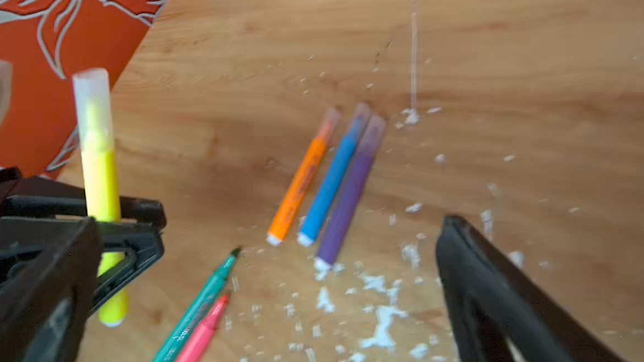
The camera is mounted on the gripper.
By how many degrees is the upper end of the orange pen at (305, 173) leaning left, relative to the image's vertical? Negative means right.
-26
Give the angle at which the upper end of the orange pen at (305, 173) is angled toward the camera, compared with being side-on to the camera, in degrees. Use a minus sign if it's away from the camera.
-8
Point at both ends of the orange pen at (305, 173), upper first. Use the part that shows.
(336, 109) and (271, 244)
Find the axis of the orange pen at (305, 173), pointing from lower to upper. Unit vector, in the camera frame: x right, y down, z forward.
(0.47, -0.87, 0.14)
